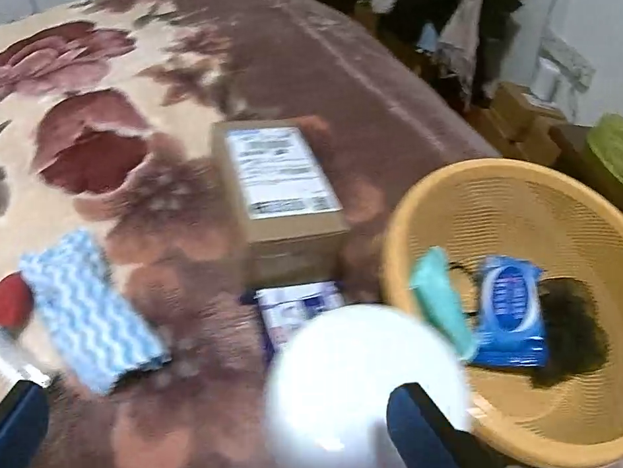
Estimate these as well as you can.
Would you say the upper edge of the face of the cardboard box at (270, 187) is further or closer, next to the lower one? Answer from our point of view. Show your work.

Normal (right, down, forward): x=0.17, y=-0.68, z=-0.71
Result: further

